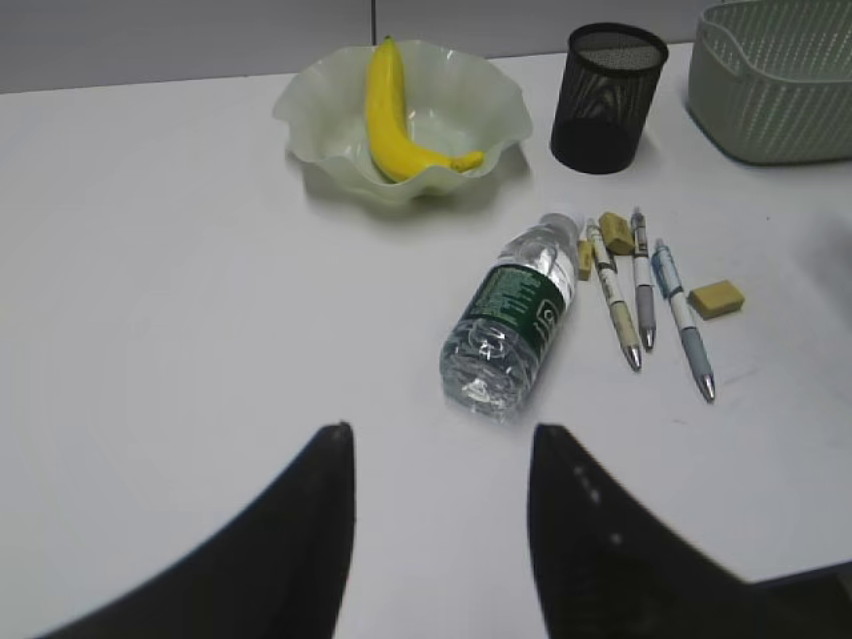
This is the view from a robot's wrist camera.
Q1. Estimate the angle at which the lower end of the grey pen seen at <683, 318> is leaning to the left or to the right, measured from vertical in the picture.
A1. 20 degrees right

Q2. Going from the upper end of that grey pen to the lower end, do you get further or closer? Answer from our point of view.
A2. closer

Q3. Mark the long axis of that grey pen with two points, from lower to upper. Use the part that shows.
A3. <713, 401> and <655, 239>

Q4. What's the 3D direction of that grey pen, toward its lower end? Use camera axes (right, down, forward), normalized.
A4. (0.00, 0.76, -0.65)

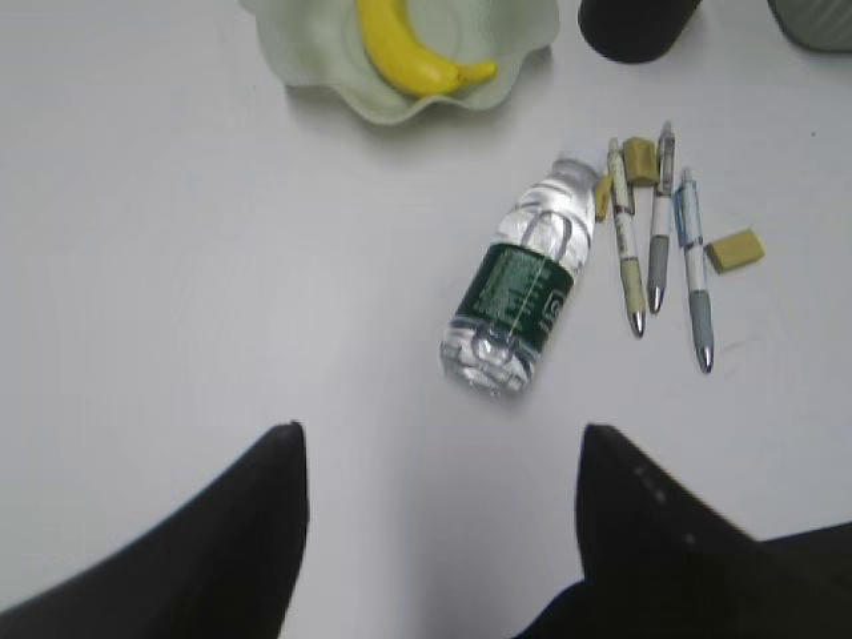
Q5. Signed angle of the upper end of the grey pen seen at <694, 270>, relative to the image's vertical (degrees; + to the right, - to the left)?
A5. -7

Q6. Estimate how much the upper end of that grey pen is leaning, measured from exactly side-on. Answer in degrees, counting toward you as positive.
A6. -16

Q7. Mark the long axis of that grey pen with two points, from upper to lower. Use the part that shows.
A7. <681, 169> and <708, 372>

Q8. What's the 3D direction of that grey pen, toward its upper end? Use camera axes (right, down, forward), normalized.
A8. (-0.02, -0.97, 0.23)

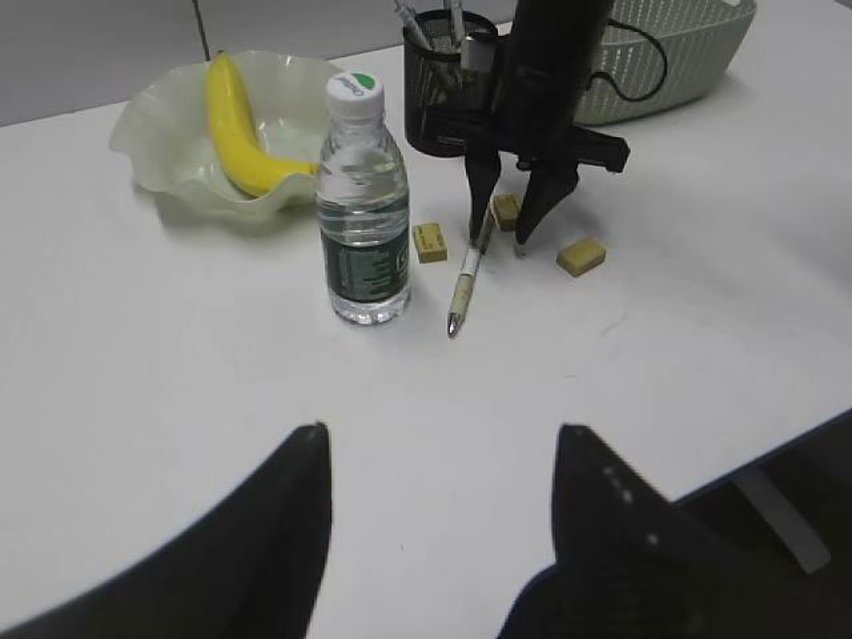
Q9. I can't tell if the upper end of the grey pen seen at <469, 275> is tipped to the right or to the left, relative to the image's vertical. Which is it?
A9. right

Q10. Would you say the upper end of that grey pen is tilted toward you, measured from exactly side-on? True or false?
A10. false

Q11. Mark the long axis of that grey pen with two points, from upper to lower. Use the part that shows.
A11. <490, 212> and <448, 336>

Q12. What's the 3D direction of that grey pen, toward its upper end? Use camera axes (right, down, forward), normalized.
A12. (0.28, -0.74, 0.61)

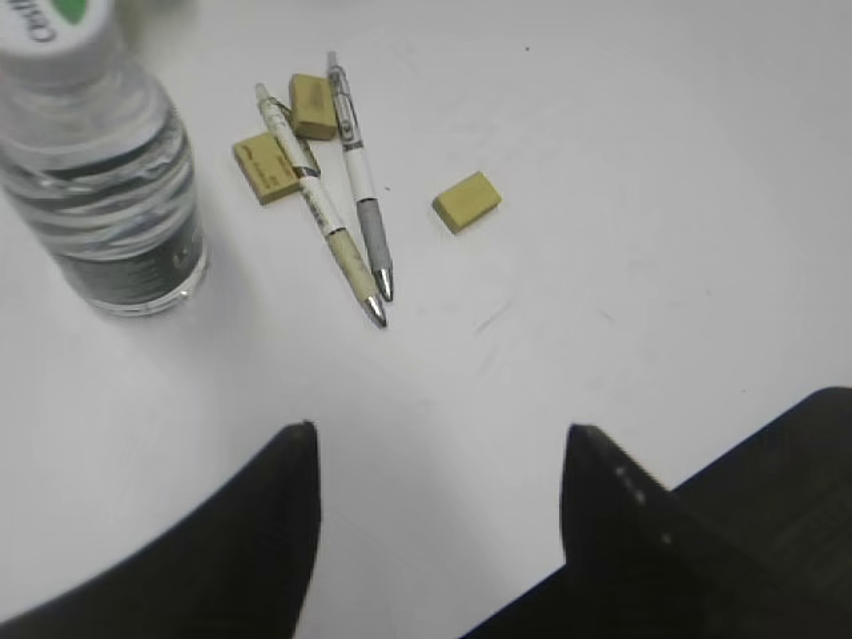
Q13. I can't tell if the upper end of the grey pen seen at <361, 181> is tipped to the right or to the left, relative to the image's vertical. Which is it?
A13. left

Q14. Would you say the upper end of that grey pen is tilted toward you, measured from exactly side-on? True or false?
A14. false

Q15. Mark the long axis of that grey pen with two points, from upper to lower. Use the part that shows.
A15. <331, 52> and <389, 300>

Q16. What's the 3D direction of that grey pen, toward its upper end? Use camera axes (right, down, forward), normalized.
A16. (-0.23, -0.94, 0.24)

